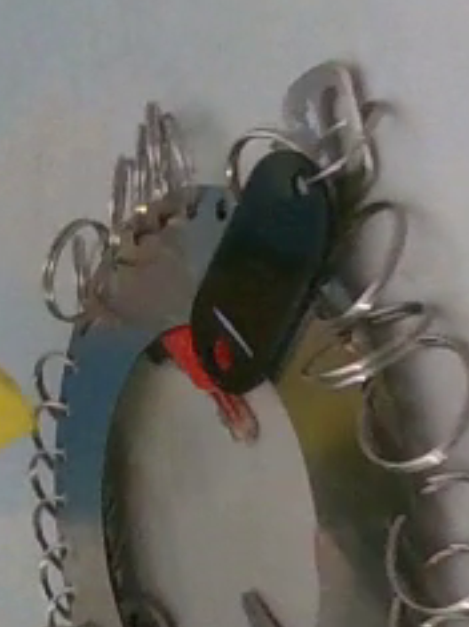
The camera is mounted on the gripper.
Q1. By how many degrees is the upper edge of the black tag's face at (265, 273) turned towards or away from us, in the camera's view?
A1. 4 degrees towards us

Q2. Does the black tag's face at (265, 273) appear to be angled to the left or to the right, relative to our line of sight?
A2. To the left

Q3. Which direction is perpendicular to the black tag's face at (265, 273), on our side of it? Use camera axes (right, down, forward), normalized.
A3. [-0.80, 0.07, -0.59]

